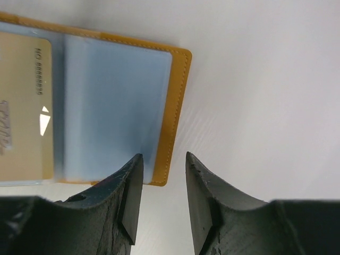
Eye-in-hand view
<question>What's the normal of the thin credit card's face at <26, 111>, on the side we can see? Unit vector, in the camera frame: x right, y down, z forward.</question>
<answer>[0.35, 0.31, -0.88]</answer>
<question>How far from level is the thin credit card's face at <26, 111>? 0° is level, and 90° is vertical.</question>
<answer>2°</answer>
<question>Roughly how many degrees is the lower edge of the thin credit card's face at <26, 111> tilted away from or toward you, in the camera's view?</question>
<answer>away by 15°</answer>
